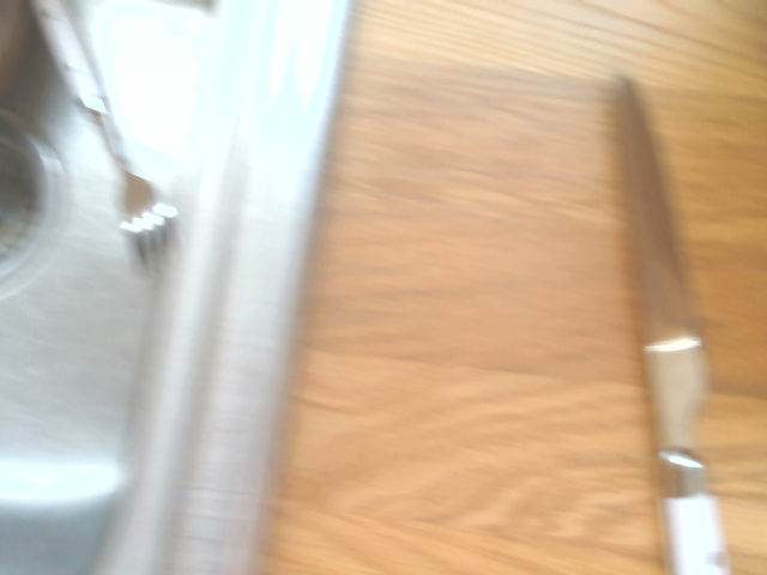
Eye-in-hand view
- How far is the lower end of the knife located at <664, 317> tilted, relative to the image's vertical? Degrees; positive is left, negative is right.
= -8
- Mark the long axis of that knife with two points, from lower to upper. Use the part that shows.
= <699, 574> and <632, 76>
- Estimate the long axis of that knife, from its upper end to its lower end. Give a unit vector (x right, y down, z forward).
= (0.10, 0.99, -0.07)
